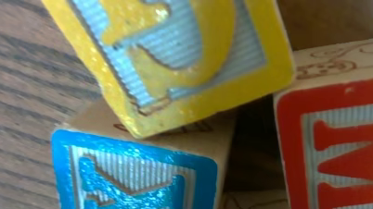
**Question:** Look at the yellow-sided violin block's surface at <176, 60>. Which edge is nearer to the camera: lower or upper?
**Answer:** Upper.

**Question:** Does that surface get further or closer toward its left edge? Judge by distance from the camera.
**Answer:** Further.

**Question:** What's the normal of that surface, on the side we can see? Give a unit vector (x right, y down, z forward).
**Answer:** (-0.20, 0.32, -0.93)

